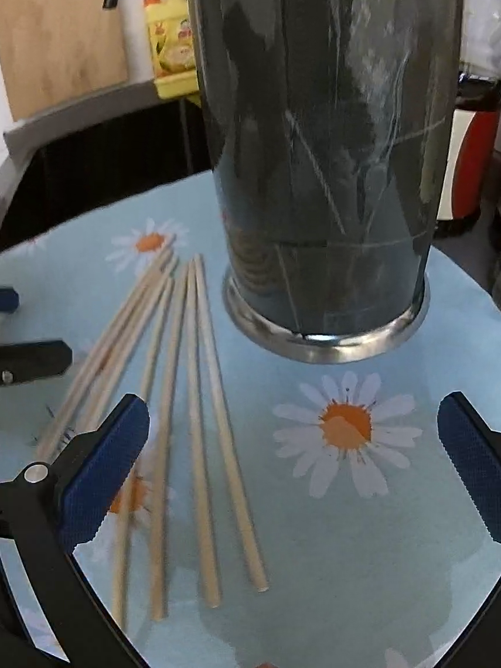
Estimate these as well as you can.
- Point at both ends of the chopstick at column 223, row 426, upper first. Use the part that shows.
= column 197, row 255 and column 263, row 591
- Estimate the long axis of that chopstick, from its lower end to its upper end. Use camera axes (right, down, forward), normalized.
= x=-0.19, y=-0.75, z=0.64
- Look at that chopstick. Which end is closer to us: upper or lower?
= Lower
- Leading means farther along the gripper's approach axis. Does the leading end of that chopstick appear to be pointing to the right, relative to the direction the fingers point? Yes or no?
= No
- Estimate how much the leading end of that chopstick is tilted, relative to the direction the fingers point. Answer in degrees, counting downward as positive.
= -30
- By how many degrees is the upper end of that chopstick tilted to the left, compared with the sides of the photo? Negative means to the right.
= 11
